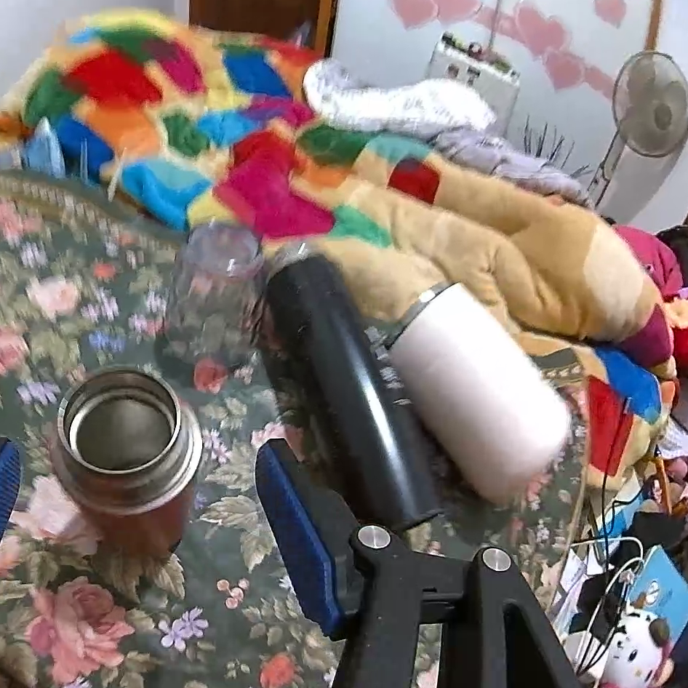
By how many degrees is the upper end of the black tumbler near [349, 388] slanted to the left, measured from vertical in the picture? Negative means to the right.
22
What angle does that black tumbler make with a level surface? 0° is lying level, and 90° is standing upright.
1°.
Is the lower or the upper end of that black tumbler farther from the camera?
Upper.
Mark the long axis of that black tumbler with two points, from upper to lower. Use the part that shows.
[284, 248] and [400, 531]
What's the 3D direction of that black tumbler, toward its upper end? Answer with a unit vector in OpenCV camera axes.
[-0.38, -0.79, 0.48]
